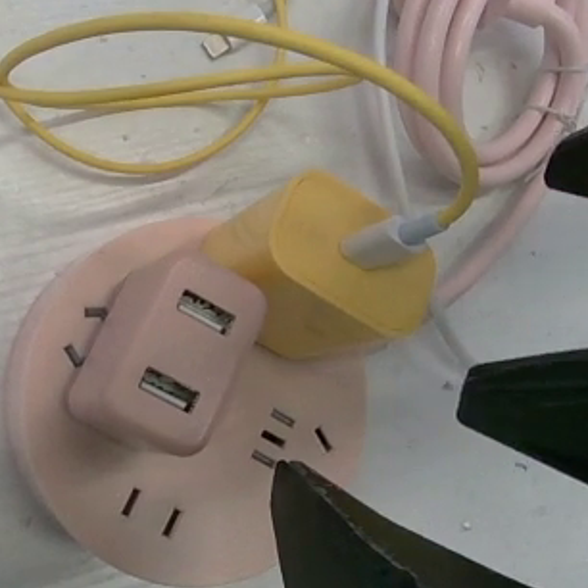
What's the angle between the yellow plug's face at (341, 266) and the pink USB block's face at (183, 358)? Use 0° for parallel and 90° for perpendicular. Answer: 5 deg
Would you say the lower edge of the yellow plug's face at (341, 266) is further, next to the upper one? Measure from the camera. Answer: no
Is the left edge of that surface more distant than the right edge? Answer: no
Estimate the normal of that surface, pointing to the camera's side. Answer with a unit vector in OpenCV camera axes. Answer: x=0.49, y=-0.16, z=-0.86
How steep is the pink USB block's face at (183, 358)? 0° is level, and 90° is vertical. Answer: 3 deg
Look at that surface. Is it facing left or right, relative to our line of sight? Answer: right
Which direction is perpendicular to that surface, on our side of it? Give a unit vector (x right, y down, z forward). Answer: x=0.42, y=-0.12, z=-0.90
